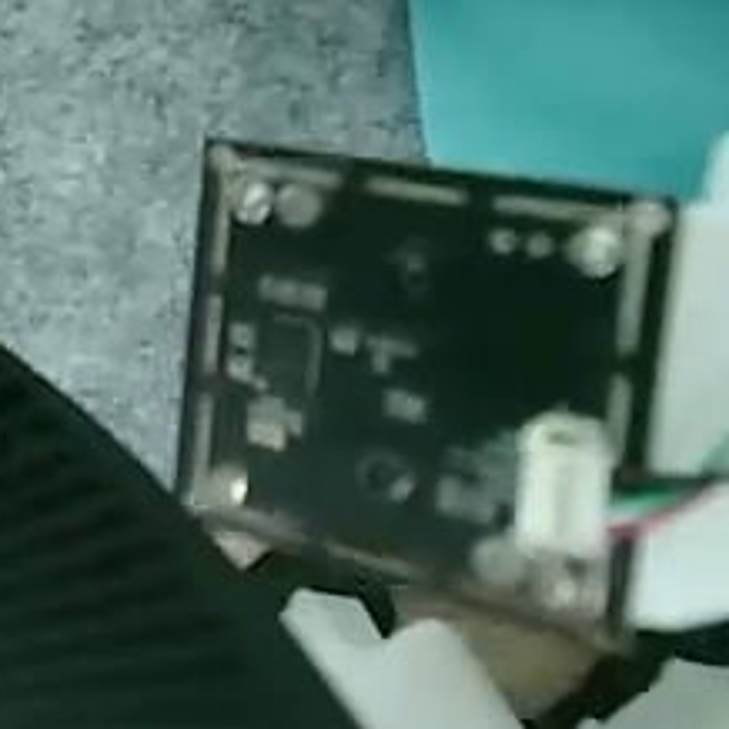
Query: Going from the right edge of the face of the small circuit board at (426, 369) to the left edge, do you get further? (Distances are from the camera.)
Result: yes
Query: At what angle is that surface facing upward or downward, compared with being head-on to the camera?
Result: 12 deg down
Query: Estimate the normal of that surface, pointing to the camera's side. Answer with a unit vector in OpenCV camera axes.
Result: (-0.33, 0.20, -0.92)
